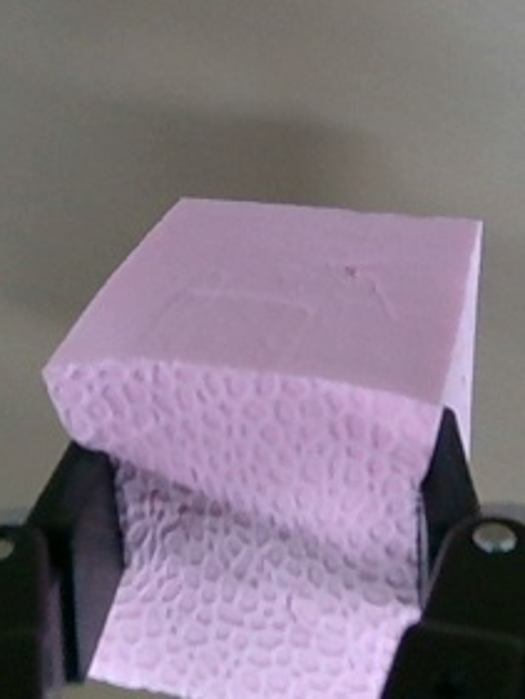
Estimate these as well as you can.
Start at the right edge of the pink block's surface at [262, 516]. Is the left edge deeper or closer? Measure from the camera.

deeper

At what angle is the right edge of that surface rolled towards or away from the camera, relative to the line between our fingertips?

10° towards the camera

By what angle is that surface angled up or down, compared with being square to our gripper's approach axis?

8° down

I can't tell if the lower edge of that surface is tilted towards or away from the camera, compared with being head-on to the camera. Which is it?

away from the camera

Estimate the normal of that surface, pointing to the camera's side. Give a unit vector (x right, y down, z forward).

(-0.22, 0.47, -0.85)

